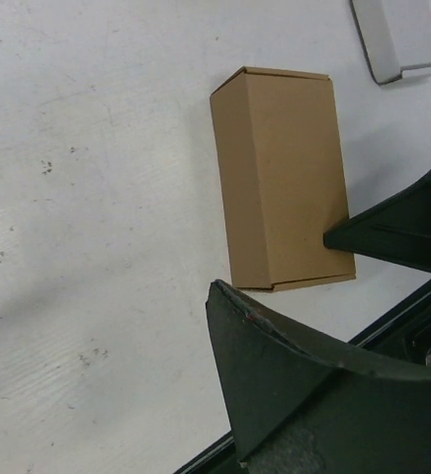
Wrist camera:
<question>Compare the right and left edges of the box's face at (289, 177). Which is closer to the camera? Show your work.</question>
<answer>Normal (right, down, forward): (0.52, -0.09, -0.85)
Result: left</answer>
